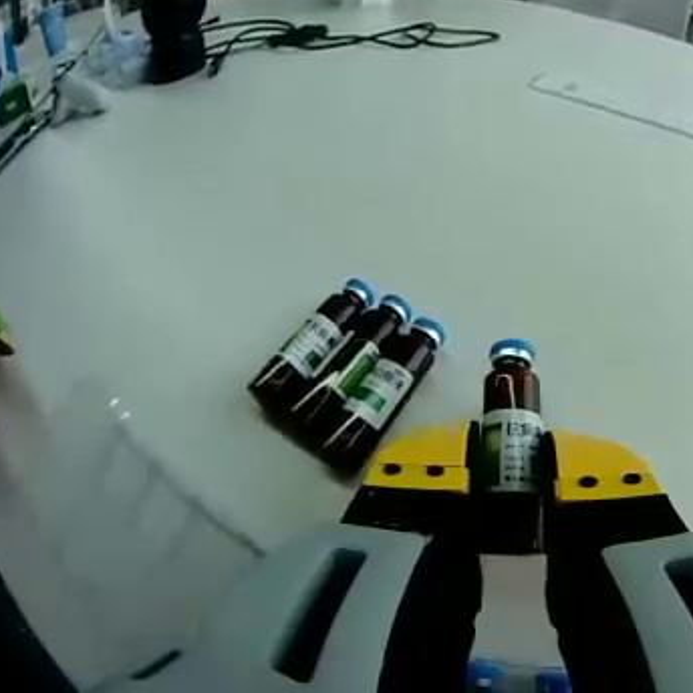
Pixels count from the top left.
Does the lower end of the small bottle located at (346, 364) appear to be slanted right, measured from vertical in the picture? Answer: No
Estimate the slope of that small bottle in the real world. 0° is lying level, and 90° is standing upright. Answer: 1 degree
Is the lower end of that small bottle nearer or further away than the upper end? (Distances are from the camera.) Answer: Nearer
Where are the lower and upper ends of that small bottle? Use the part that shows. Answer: (293, 431) and (401, 298)
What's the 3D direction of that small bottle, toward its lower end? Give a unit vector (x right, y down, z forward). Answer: (-0.62, 0.71, -0.35)
